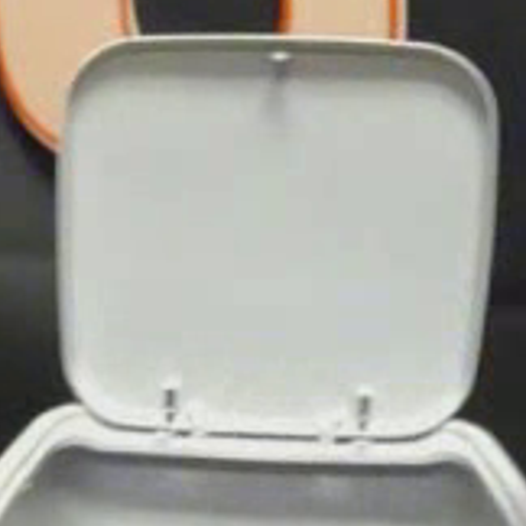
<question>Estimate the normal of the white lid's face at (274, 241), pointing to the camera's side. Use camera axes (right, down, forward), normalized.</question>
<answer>x=-0.02, y=0.21, z=-0.98</answer>
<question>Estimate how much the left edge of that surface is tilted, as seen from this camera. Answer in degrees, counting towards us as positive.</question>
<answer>-1</answer>
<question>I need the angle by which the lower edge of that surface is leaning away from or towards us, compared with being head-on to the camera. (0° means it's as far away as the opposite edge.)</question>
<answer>11° away</answer>
